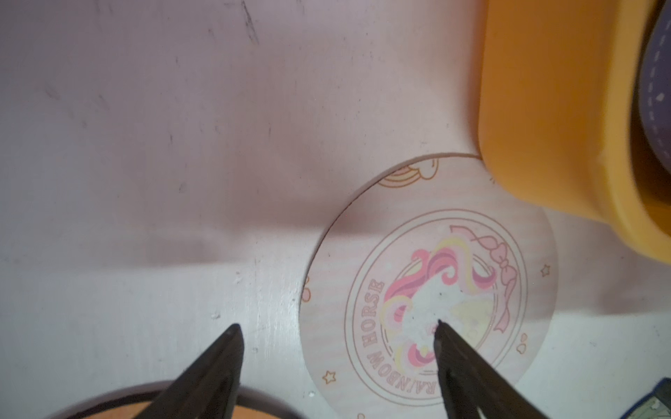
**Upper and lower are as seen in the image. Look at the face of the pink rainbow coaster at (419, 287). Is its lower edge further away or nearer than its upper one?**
Further away

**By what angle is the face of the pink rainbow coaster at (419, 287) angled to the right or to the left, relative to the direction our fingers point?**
Right by 11 degrees

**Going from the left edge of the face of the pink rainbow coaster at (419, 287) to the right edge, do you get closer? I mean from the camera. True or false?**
False

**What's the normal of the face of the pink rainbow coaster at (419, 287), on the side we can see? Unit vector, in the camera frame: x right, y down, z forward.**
(0.18, 0.20, -0.96)

